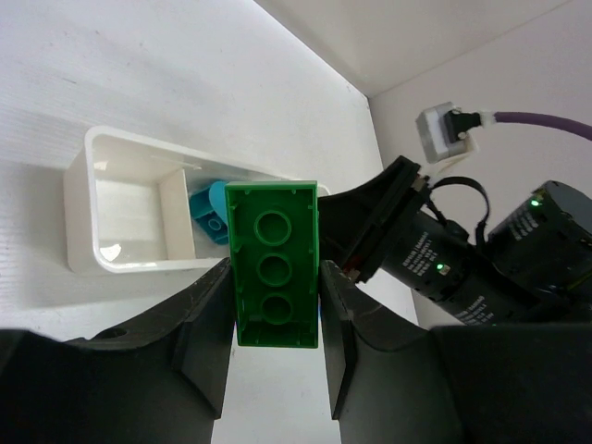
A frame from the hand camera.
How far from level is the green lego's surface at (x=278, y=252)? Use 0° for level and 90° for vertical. 65 degrees
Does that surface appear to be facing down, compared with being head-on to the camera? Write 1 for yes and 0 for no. 1
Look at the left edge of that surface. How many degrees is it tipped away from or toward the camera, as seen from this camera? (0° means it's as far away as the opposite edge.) 8 degrees away from the camera
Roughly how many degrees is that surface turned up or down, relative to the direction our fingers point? 40 degrees up
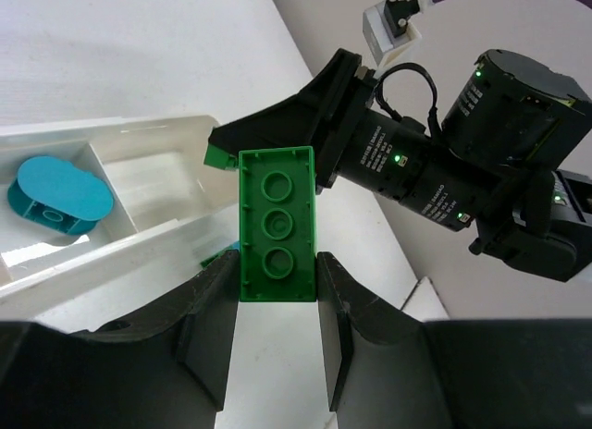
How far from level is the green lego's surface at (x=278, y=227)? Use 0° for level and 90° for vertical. 59 degrees
